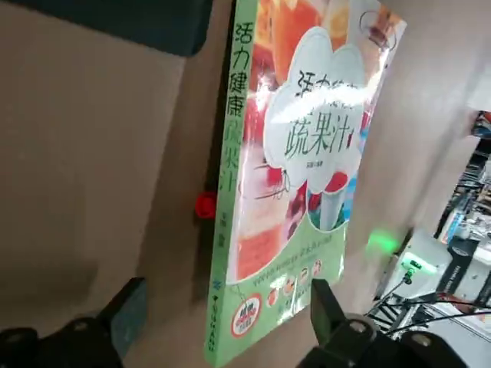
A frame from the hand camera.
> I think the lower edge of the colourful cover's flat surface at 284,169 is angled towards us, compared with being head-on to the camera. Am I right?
no
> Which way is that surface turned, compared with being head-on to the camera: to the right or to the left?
right
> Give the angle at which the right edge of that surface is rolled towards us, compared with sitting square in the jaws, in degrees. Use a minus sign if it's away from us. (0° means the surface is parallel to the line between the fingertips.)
-49
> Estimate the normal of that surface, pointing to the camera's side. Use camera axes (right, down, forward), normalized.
[0.75, 0.25, -0.62]
